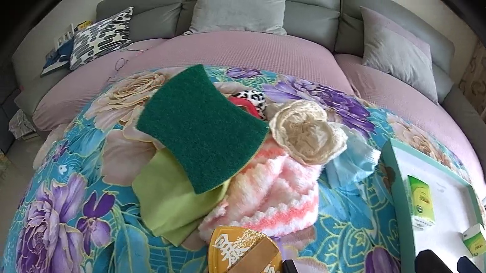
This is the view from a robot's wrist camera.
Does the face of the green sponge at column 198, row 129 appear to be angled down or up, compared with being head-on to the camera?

Up.

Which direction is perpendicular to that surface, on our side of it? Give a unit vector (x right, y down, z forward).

(-0.02, -0.16, -0.99)

